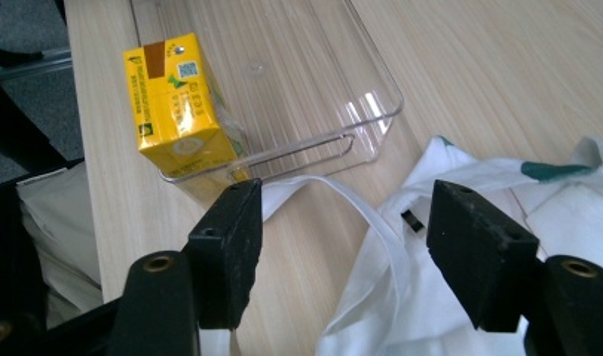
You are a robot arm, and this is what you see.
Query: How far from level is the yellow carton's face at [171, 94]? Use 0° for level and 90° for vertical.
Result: 1 degree
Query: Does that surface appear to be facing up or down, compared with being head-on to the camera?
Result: up
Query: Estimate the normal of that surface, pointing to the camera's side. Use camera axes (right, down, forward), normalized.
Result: x=-0.04, y=-0.34, z=-0.94
